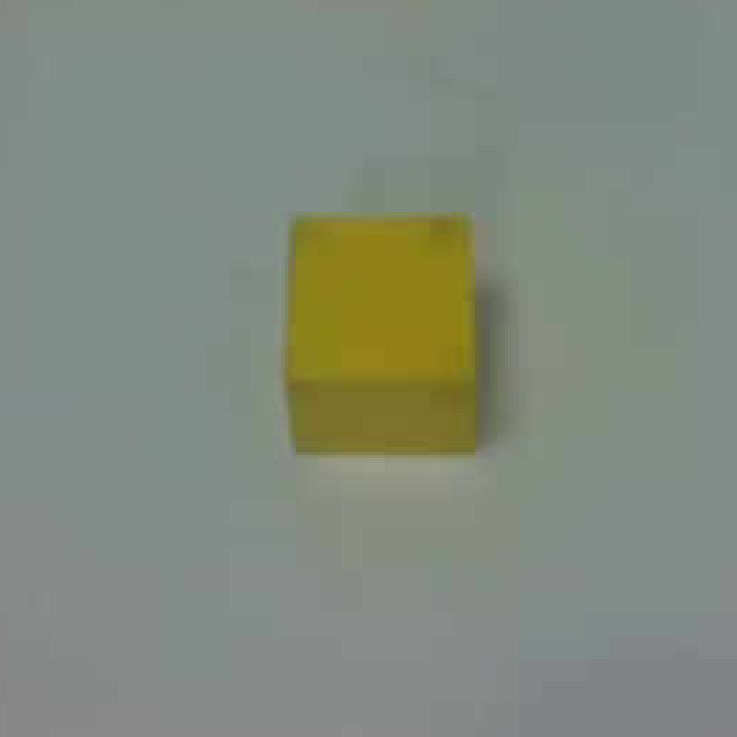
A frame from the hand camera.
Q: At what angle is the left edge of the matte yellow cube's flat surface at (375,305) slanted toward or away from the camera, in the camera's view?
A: 2° away from the camera
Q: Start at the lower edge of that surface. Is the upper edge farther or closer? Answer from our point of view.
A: Farther
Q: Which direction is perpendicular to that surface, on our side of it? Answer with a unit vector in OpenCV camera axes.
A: x=-0.03, y=-0.44, z=-0.90
